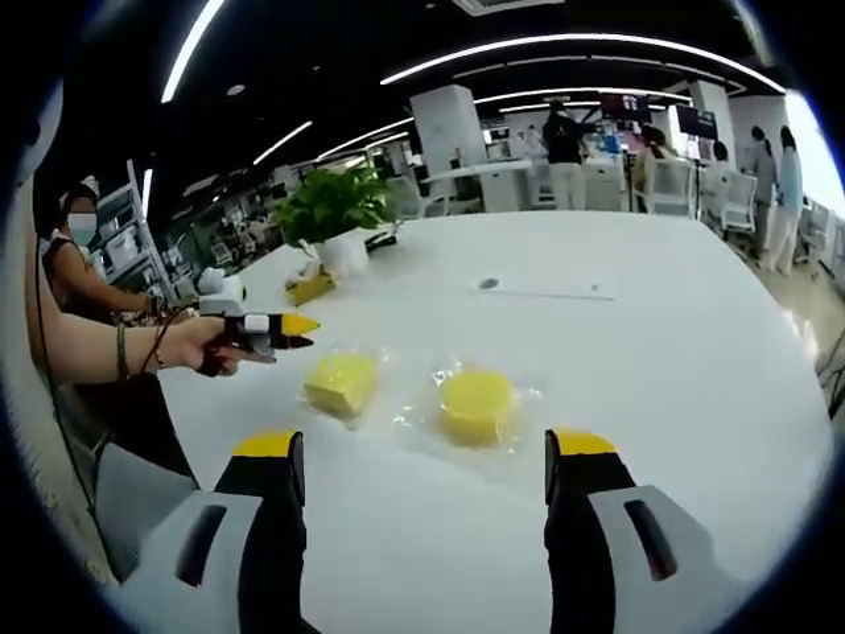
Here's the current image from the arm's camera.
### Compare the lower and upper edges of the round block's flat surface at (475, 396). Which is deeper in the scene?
Upper.

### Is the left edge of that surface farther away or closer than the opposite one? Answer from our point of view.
Farther away.

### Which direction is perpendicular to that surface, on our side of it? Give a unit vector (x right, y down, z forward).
(-0.29, -0.79, -0.53)

